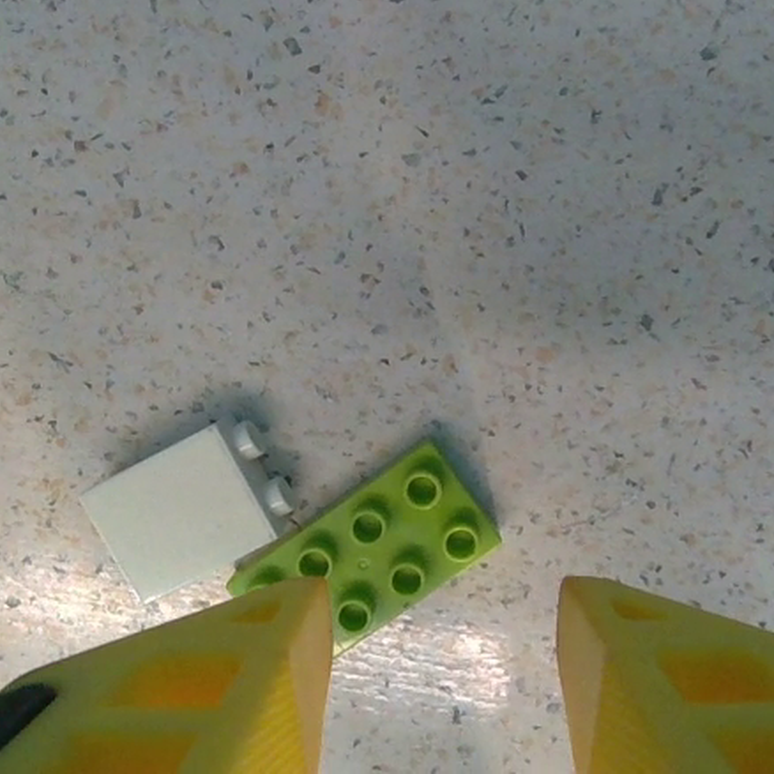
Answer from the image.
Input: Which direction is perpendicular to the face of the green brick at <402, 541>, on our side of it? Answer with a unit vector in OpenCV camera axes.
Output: x=-0.09, y=0.10, z=-0.99
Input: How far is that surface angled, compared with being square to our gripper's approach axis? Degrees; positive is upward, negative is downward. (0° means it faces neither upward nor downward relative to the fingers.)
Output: 23
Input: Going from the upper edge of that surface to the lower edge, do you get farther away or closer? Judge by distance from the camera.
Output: Farther away
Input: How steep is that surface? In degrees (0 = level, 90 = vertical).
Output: 2°
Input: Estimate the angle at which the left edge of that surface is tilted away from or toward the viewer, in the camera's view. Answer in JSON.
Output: {"direction": "away", "degrees": 4}
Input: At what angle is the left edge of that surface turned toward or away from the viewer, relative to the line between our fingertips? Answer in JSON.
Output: {"direction": "away", "degrees": 1}
